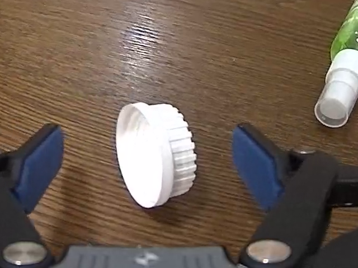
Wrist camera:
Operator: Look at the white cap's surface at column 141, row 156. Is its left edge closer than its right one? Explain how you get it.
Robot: Normal (right, down, forward): [-0.83, 0.14, -0.54]
Result: no
